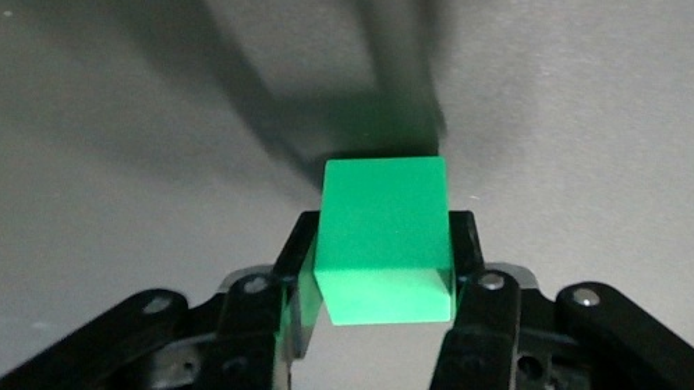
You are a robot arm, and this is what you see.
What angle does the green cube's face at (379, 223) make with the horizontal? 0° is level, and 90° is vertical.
88°.
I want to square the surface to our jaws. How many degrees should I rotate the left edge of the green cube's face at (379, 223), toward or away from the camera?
0°.
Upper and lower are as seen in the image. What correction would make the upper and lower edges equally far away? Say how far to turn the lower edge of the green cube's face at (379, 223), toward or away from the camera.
Turn it 29° away from the camera.
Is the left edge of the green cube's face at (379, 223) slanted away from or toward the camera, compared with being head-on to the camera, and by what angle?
5° away.
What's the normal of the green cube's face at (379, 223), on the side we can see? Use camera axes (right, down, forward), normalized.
x=-0.12, y=-0.52, z=-0.84
